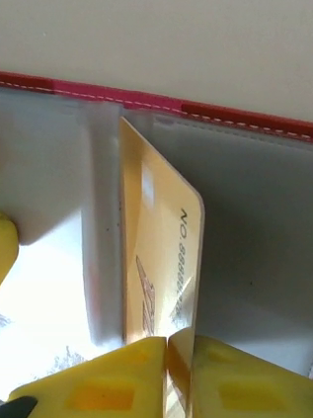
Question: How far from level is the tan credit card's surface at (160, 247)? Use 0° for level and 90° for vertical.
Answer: 42 degrees

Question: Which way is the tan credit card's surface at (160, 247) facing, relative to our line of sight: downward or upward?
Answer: down

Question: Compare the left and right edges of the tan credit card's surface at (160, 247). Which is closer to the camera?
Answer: right

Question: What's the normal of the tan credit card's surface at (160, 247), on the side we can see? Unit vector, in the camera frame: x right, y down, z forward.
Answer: [-0.94, 0.09, -0.32]

